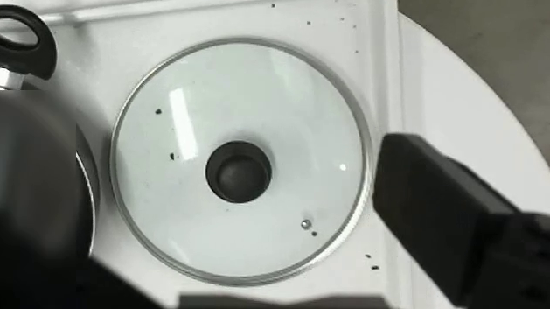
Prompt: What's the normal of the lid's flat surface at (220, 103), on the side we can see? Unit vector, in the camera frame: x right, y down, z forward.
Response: [0.12, 0.27, -0.96]

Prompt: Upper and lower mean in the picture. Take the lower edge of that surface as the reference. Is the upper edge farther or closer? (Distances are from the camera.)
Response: Closer

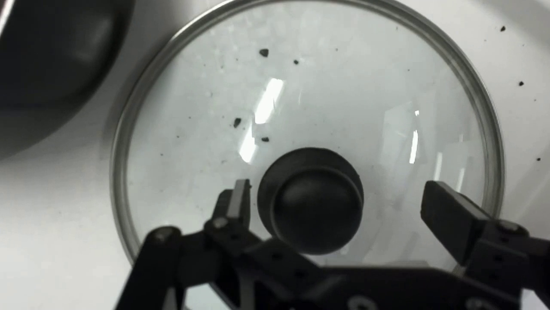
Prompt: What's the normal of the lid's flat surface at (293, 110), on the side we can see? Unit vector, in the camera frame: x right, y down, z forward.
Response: [-0.02, 0.13, -0.99]

